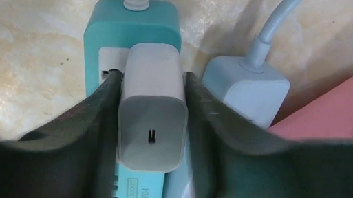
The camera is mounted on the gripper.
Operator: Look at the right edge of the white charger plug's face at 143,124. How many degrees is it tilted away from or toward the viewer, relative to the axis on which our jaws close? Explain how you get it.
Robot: Normal (right, down, forward): [0.04, 0.59, -0.80]
Line between the fingertips: [1.00, 0.00, 0.06]
Result: 0 degrees
